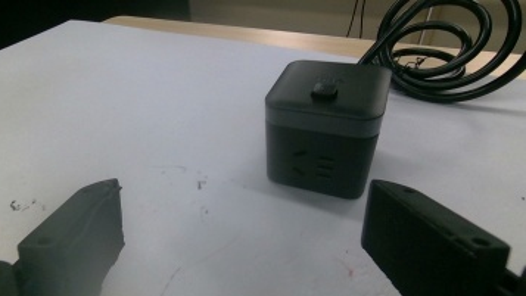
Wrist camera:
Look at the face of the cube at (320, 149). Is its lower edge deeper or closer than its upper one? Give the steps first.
Normal (right, down, forward): (-0.31, 0.58, -0.76)
Result: deeper
